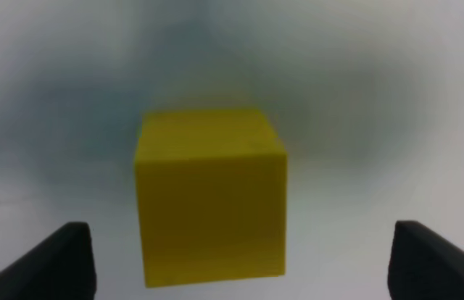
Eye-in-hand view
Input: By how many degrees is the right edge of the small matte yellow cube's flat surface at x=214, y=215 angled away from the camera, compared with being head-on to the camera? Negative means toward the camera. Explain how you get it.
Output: Normal (right, down, forward): [0.11, 0.38, -0.92]
Result: 5
